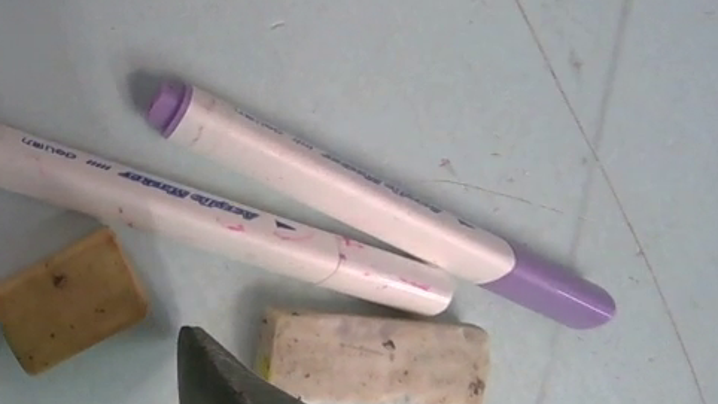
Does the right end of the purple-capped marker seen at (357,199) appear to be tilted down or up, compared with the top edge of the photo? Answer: Down.
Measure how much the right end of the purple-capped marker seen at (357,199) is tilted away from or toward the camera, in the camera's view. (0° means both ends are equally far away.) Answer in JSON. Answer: {"direction": "away", "degrees": 29}
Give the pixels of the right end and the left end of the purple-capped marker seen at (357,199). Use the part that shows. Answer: (608,321) and (153,99)
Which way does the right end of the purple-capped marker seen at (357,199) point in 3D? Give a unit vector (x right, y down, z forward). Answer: (0.79, 0.42, 0.44)
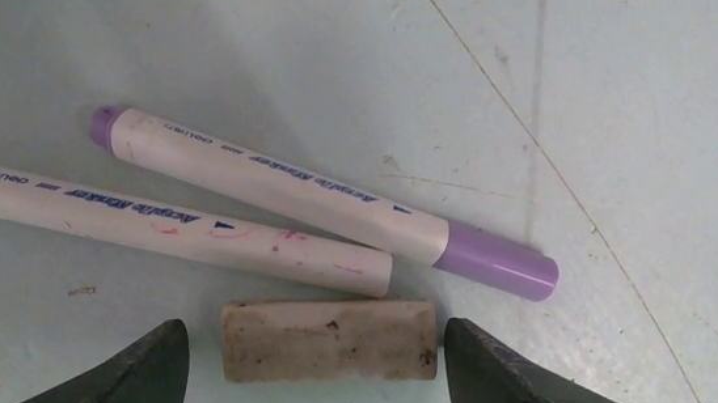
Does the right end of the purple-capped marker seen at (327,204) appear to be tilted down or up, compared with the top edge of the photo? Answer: Down.
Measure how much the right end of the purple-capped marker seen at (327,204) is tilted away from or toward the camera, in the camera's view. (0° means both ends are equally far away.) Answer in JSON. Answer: {"direction": "away", "degrees": 2}
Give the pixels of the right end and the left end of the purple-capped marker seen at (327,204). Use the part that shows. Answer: (555,285) and (91,121)
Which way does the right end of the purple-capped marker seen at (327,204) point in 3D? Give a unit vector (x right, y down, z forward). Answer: (0.94, 0.33, 0.07)
